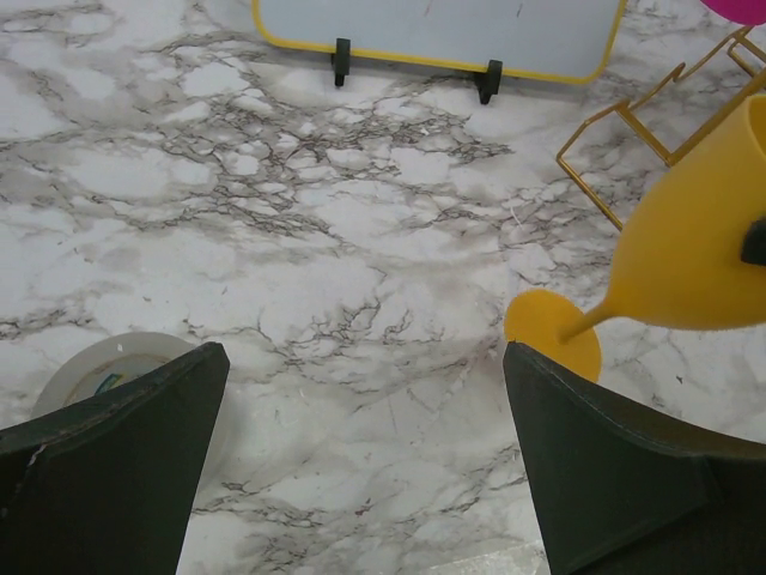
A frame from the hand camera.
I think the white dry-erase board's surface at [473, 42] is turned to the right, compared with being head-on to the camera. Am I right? Yes.
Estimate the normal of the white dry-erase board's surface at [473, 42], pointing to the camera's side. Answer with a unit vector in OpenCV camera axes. x=0.11, y=0.48, z=-0.87
